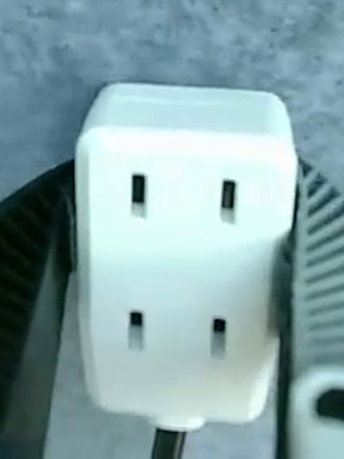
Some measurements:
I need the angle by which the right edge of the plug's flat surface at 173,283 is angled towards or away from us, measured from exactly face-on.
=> 5 degrees towards
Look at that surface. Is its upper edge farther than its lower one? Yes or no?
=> no
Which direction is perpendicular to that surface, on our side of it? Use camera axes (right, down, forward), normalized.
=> (-0.07, 0.56, -0.82)
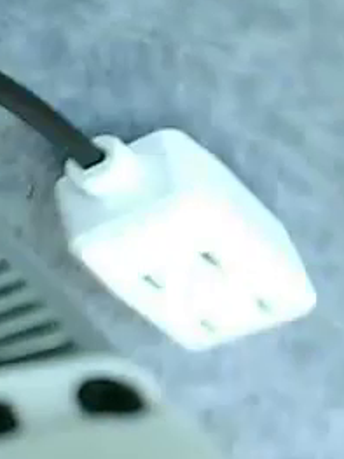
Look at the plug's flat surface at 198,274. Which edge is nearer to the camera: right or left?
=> left
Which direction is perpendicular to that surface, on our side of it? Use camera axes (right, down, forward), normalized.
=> (0.13, 0.69, -0.71)
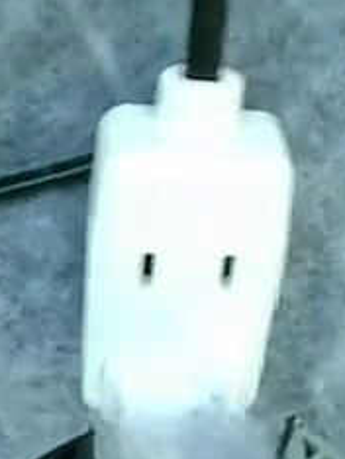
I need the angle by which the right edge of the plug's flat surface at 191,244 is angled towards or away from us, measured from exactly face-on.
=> 4 degrees away
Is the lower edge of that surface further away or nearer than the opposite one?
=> further away
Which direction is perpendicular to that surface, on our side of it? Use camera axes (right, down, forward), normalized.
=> (0.04, 0.34, -0.94)
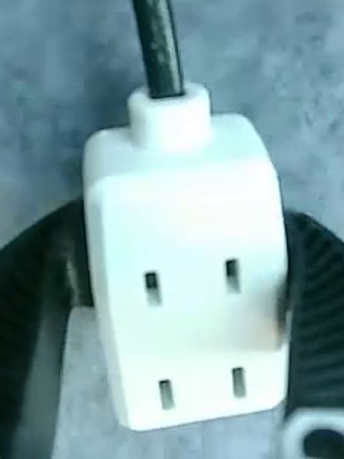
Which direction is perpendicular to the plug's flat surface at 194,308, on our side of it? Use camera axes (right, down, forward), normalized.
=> (0.11, 0.48, -0.87)
